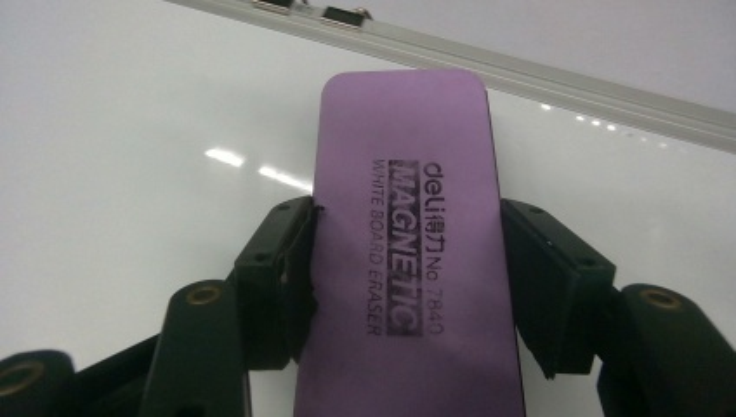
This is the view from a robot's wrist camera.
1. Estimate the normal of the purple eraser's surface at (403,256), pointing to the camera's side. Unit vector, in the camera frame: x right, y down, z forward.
[-0.07, -0.35, -0.93]
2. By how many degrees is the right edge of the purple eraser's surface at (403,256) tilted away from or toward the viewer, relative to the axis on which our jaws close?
Toward by 4 degrees.
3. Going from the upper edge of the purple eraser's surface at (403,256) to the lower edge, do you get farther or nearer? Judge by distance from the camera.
Nearer.
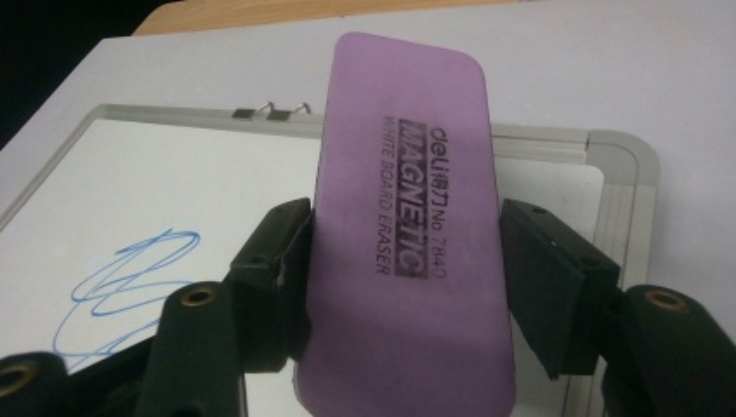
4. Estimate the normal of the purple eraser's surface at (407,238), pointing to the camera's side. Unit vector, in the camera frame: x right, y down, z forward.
[0.10, -0.37, -0.92]
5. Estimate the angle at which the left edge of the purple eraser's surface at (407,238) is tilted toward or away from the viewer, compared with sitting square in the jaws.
Toward by 5 degrees.
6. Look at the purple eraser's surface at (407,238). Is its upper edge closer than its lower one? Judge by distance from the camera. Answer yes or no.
No.
